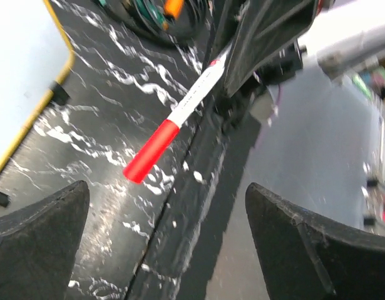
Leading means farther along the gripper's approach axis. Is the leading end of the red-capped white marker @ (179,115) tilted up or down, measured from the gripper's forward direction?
Up.
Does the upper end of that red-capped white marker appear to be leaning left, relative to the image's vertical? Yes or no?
No.
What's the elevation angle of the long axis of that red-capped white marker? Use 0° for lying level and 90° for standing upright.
15°.
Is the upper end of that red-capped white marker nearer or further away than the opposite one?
Further away.
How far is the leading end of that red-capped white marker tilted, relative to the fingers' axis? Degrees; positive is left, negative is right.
-39
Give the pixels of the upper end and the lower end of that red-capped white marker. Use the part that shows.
(233,46) and (129,180)
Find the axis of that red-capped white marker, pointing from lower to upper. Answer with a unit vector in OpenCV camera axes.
[0.57, -0.77, 0.27]
